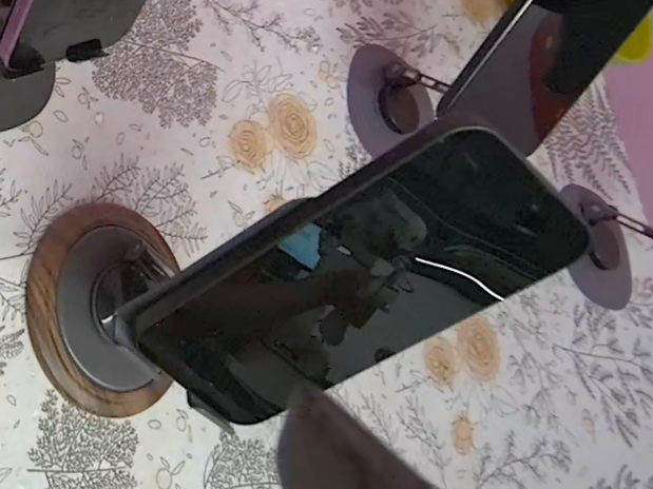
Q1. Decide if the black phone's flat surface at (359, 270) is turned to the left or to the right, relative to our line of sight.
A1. right

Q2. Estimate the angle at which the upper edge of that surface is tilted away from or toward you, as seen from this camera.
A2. 46° toward

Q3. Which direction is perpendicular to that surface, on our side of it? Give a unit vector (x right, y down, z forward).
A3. x=0.24, y=0.67, z=-0.70

